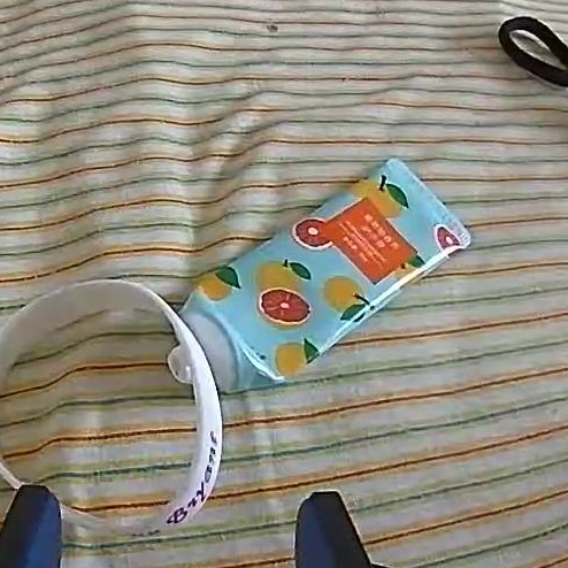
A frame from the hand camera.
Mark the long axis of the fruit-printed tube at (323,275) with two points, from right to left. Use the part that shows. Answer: (442,193) and (203,357)
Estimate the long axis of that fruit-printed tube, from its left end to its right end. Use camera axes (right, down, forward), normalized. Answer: x=0.72, y=-0.47, z=0.51
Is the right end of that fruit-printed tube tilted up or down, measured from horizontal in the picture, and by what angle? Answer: 34 deg up
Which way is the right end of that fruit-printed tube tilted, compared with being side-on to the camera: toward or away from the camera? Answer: away
